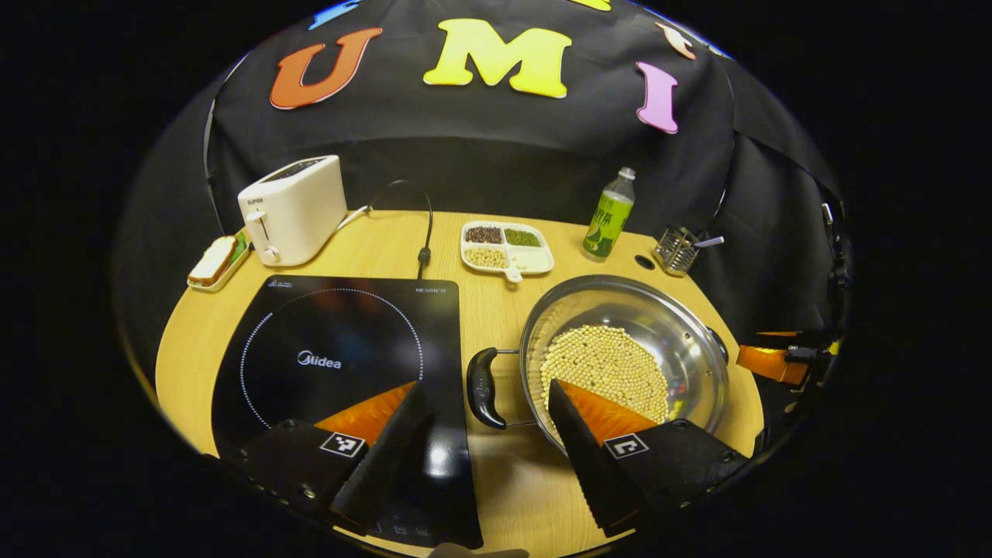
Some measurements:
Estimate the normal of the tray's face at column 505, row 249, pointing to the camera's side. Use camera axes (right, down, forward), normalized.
[0.16, -0.73, -0.66]
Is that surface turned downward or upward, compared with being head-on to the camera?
Up
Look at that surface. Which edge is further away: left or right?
Right
